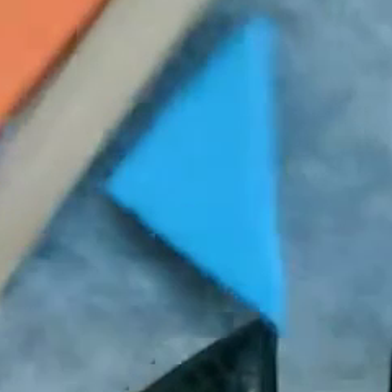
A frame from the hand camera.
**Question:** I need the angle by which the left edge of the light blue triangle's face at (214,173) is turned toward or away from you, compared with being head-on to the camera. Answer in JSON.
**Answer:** {"direction": "away", "degrees": 6}

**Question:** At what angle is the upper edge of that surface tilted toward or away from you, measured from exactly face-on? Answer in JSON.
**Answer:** {"direction": "toward", "degrees": 6}

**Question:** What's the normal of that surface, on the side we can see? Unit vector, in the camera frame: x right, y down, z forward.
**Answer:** [-0.12, 0.14, -0.98]

